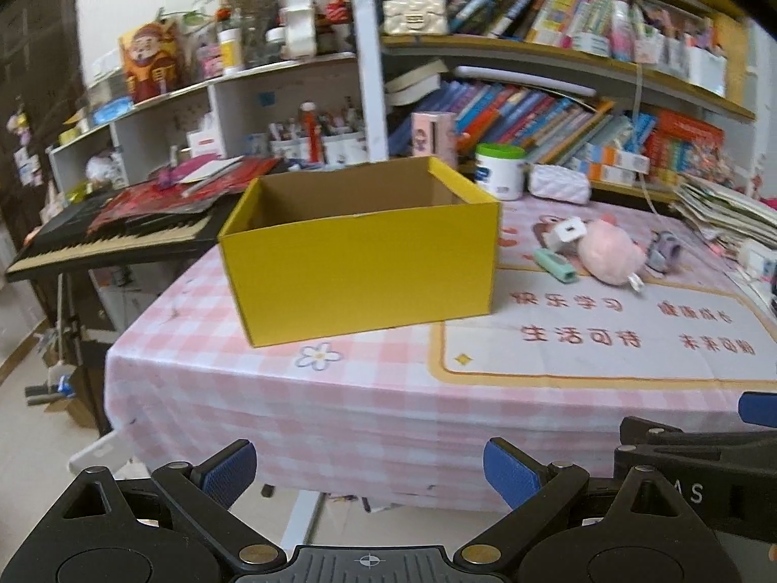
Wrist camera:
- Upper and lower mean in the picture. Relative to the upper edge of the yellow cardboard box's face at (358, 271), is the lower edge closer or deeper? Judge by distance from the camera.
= Deeper
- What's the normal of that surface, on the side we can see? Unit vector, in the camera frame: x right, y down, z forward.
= x=0.17, y=0.51, z=-0.84
